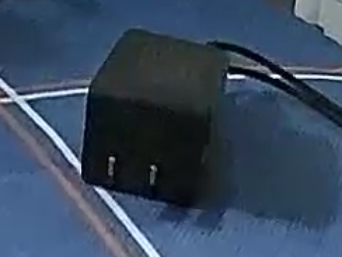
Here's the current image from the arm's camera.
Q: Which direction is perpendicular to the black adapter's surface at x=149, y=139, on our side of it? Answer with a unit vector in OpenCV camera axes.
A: x=-0.12, y=0.43, z=-0.90
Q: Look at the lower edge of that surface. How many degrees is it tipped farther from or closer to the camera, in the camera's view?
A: 26° farther
